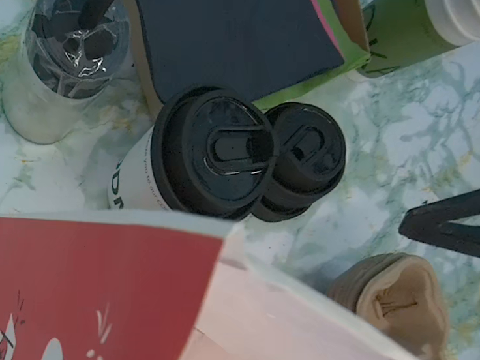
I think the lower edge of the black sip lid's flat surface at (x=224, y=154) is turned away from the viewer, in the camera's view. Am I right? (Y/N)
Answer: N
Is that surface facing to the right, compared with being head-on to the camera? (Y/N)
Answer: Y
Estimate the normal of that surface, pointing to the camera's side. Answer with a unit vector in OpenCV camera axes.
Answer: (0.63, -0.23, -0.74)
